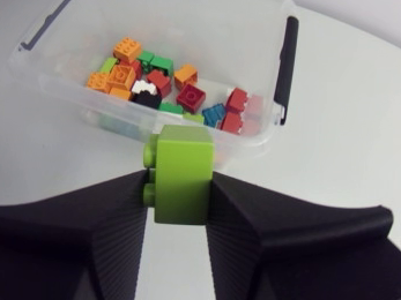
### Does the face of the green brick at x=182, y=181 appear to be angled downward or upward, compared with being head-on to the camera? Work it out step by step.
Normal (right, down, forward): [0.06, 0.27, -0.96]
Result: Down.

